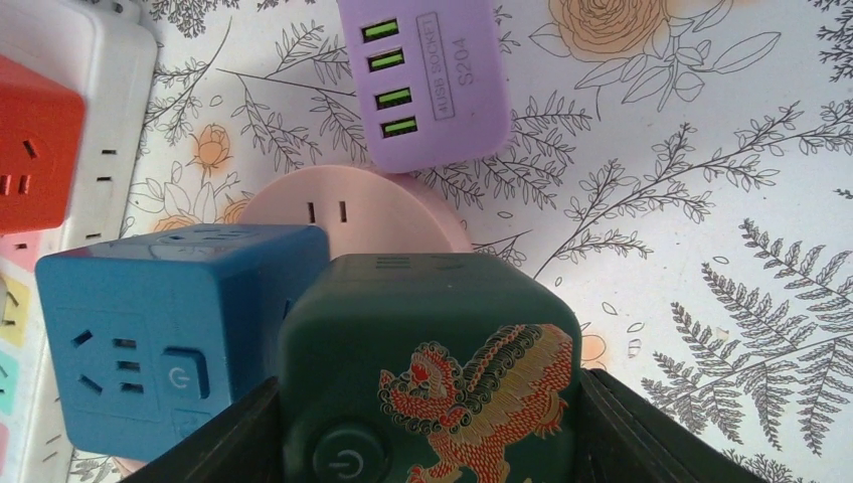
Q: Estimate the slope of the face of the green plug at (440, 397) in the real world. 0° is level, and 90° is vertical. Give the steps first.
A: Normal (right, down, forward): [0.07, 0.06, -1.00]
Up: [-0.24, 0.18, -0.95]
Result: 19°
